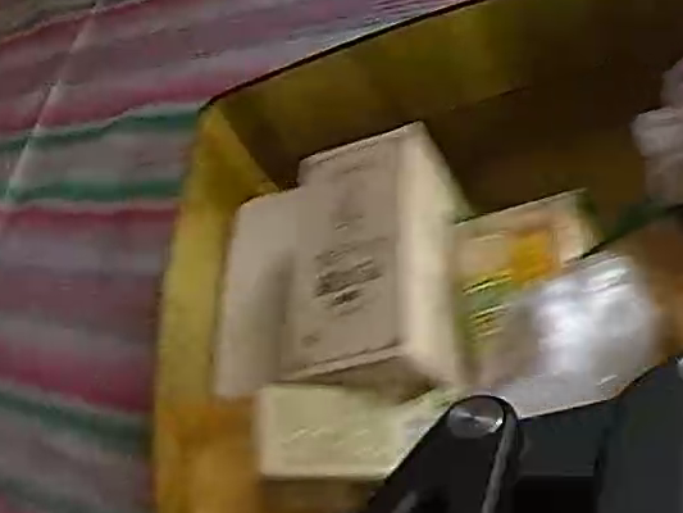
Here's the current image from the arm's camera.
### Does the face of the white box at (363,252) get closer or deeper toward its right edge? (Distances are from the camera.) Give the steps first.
Normal (right, down, forward): [-0.53, -0.53, -0.66]
Result: Closer

